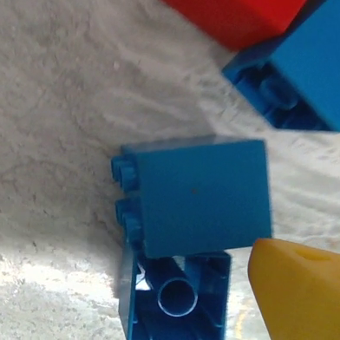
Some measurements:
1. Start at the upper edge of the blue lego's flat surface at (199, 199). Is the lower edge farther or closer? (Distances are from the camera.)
farther
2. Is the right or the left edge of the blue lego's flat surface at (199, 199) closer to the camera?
left
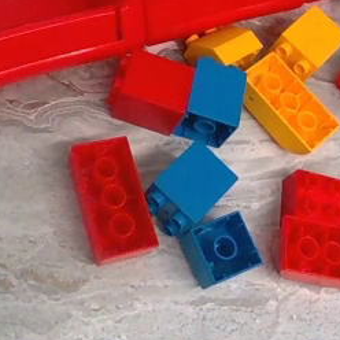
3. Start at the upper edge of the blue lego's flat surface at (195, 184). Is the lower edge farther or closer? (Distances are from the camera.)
closer
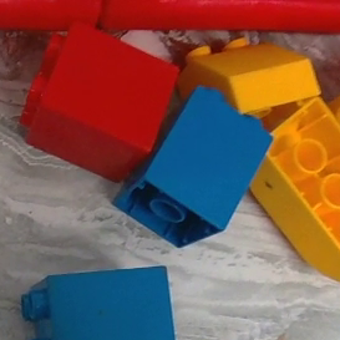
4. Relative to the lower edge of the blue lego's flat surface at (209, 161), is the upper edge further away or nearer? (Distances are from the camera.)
further away
